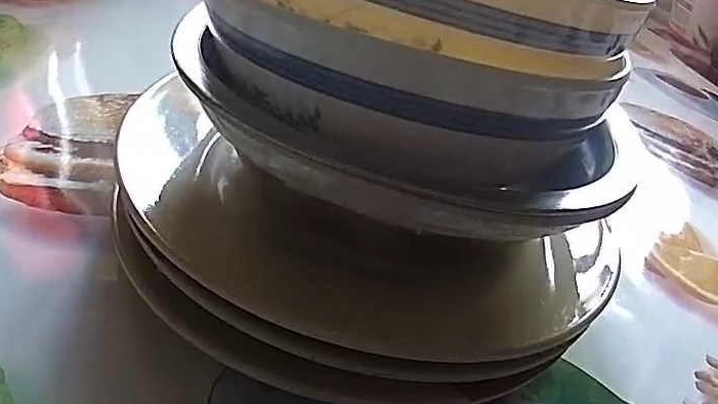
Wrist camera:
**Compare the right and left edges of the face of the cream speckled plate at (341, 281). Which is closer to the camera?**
the left edge

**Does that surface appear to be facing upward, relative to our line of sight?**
yes

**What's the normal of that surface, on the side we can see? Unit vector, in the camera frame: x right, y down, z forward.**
x=0.21, y=-0.79, z=-0.58

